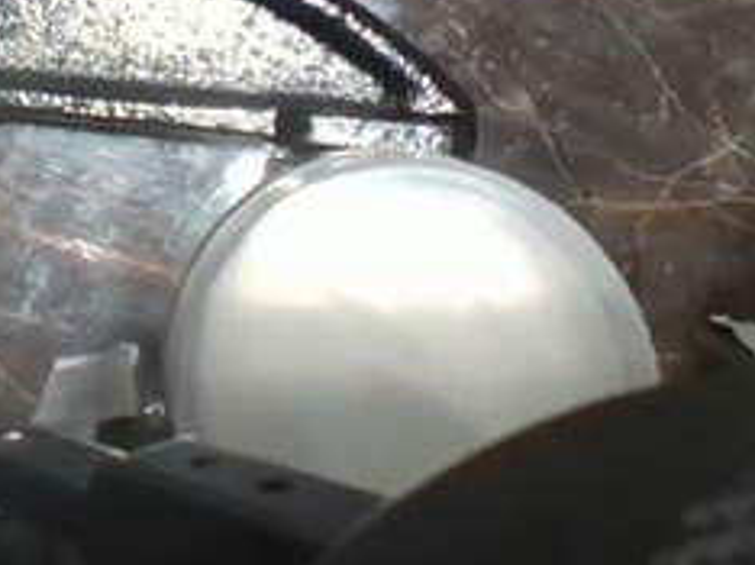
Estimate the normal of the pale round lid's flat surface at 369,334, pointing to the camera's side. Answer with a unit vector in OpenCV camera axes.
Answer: x=0.14, y=0.04, z=-0.99
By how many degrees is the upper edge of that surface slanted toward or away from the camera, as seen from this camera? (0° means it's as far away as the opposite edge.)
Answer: 5° toward the camera
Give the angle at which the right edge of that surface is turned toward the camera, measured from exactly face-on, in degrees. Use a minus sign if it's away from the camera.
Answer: -8
